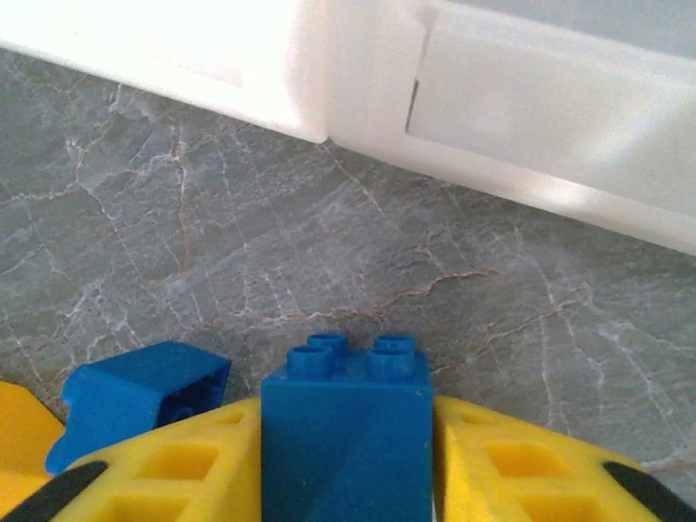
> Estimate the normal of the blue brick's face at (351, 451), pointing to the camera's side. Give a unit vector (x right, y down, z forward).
x=-0.10, y=0.00, z=-1.00
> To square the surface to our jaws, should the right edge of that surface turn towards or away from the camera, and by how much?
turn it away from the camera by 5°
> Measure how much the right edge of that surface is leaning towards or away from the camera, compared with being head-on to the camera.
towards the camera by 6°
